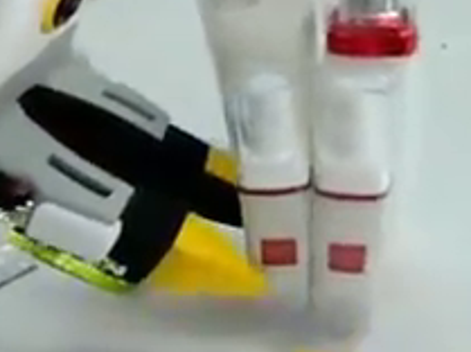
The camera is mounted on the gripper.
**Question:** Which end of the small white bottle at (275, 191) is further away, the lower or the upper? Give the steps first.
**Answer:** Ends: upper (261, 73); lower (283, 309)
Axis, lower to upper (right, down, forward): [-0.13, -0.88, -0.45]
Result: Lower

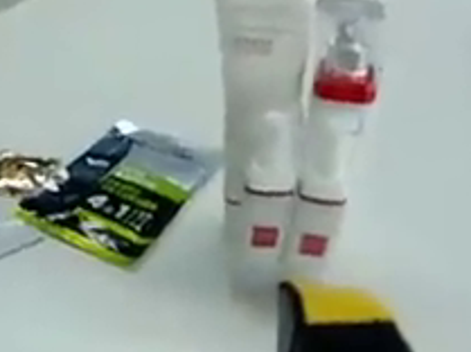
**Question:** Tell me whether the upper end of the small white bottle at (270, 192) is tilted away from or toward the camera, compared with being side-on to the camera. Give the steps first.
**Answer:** Ends: upper (276, 111); lower (260, 272)
Axis, lower to upper (right, down, forward): [0.03, -0.88, -0.47]
Result: Toward

